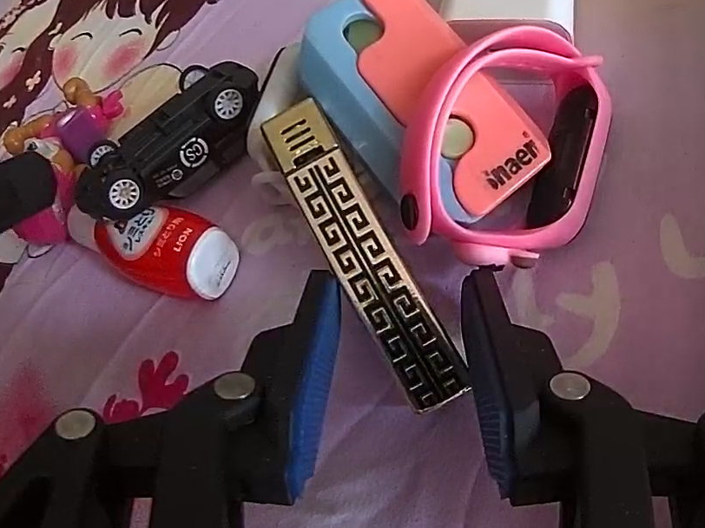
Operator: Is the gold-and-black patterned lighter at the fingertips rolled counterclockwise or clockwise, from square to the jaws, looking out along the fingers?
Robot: Counterclockwise
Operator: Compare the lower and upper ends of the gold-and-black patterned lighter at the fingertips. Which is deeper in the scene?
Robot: The upper end
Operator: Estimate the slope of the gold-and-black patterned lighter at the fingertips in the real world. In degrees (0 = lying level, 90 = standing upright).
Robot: 21°
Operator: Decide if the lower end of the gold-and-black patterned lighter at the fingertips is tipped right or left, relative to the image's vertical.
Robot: Right
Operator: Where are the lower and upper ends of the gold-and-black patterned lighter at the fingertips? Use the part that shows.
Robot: (446,402) and (285,110)
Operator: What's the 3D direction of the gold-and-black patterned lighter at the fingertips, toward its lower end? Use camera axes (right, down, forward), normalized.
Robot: (0.47, 0.87, -0.13)
